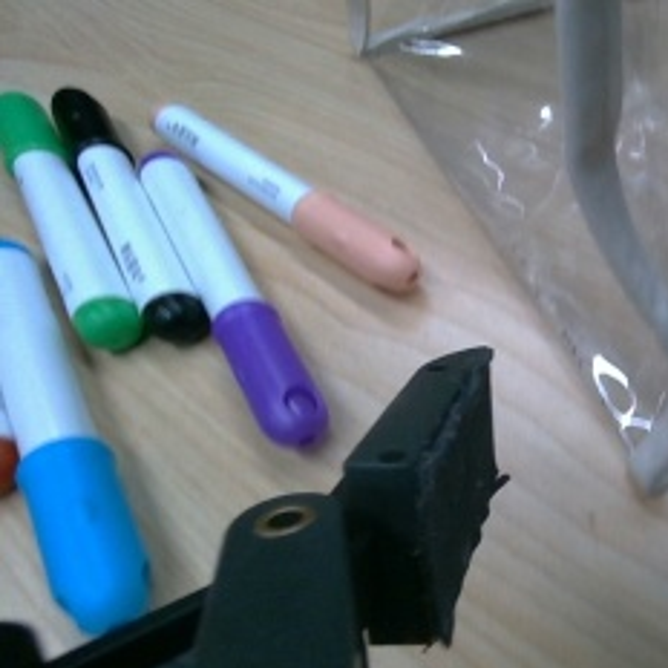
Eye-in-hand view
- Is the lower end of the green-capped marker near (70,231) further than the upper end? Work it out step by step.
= Ends: lower (113,352); upper (18,93)
Axis, upper to lower (right, down, forward): x=0.36, y=0.65, z=-0.67
Result: no
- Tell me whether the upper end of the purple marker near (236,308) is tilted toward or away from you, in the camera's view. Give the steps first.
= Ends: upper (155,152); lower (307,445)
Axis, lower to upper (right, down, forward): x=-0.36, y=-0.64, z=0.68
Result: away
